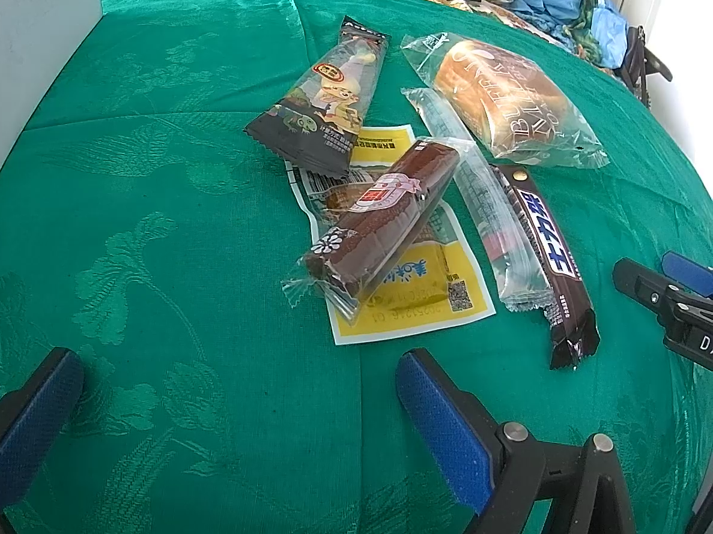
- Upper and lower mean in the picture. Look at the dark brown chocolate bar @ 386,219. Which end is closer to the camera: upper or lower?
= Lower
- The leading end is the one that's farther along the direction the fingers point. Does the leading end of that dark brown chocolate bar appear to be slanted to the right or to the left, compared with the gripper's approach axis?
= Right
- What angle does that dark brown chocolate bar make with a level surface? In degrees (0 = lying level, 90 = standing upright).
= 1 deg
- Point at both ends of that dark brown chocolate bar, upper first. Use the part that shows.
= 447,143 and 319,292
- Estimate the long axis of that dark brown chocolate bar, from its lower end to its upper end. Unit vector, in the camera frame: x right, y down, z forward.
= [0.55, -0.62, 0.56]
